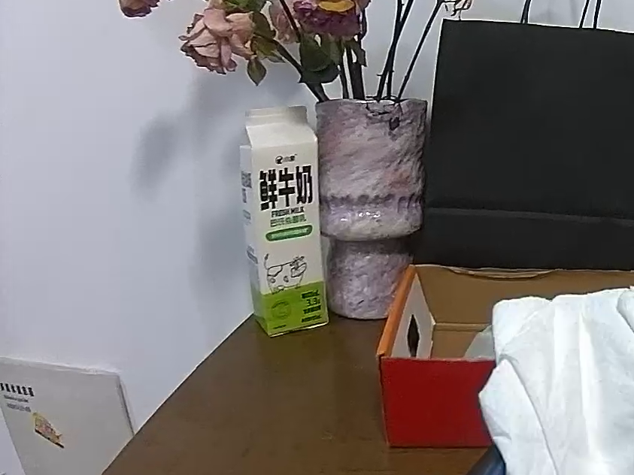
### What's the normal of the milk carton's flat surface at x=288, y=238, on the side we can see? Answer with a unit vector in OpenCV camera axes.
(0.30, 0.17, -0.94)

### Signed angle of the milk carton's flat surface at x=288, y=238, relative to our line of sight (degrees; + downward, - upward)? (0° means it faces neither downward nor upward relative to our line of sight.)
10

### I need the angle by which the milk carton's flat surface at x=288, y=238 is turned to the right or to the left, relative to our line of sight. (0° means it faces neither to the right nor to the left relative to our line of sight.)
15 deg right

